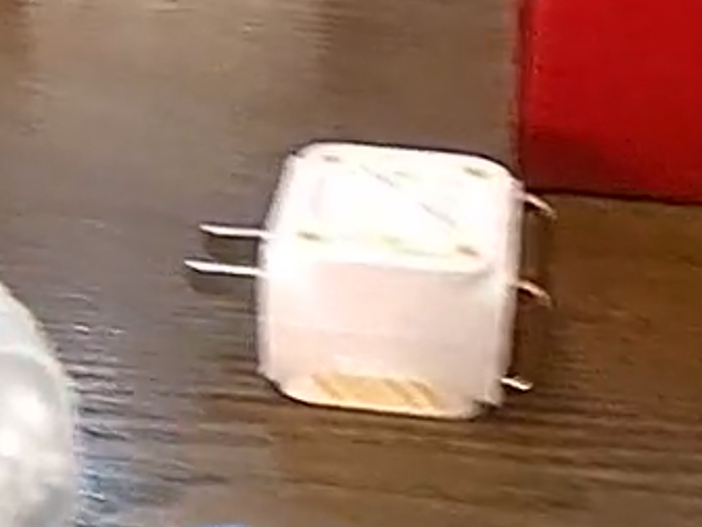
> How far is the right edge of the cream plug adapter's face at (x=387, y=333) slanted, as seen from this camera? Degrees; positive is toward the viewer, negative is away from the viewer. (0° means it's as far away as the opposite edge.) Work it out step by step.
Normal (right, down, forward): [-0.12, 0.50, -0.86]
Result: 7
